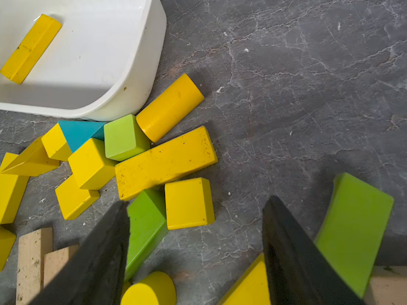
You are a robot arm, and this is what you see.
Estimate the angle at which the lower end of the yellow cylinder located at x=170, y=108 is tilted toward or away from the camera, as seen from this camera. 5° away
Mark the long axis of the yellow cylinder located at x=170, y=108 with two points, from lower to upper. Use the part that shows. x=145, y=134 and x=194, y=84
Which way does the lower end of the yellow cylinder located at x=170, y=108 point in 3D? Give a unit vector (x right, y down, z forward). (-0.73, 0.68, 0.10)
